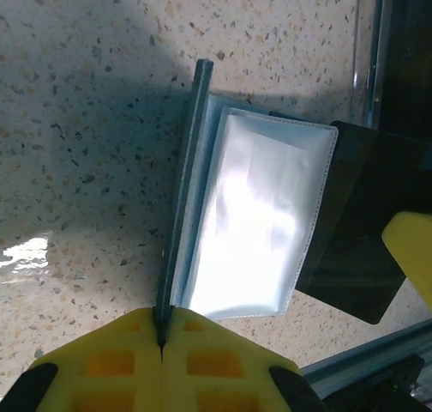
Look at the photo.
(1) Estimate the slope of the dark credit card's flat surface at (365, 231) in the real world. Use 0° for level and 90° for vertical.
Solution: 54°
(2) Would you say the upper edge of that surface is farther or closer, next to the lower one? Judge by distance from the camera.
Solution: closer
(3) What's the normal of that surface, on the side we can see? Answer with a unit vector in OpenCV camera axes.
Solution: (-0.25, 0.21, -0.95)
